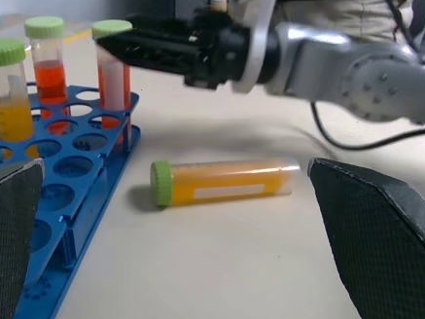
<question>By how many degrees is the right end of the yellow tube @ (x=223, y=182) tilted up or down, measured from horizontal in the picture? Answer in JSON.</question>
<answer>{"direction": "up", "degrees": 4}</answer>
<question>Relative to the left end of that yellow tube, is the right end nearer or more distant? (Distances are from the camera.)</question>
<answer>More distant</answer>
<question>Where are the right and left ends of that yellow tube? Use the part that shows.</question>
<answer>(x=300, y=176) and (x=151, y=187)</answer>
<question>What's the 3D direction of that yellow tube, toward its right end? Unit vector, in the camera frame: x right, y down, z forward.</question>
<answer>(0.96, -0.07, 0.28)</answer>
